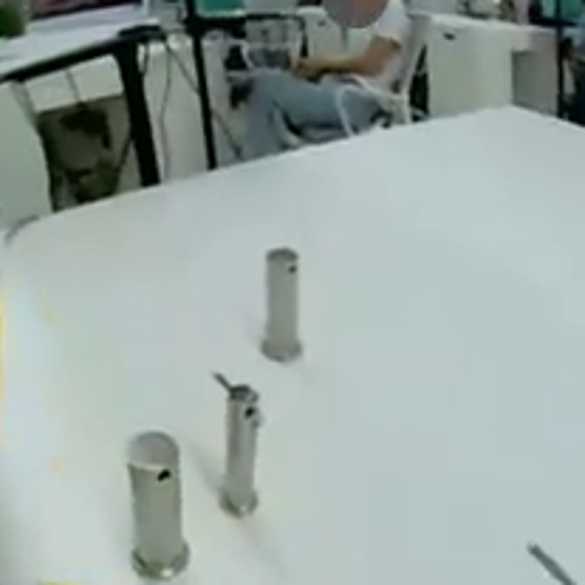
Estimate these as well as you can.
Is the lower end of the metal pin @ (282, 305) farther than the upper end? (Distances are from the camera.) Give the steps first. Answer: Ends: lower (282, 360); upper (280, 249)
Axis, upper to lower (right, down, forward): (0.01, 0.88, 0.47)
Result: Yes.
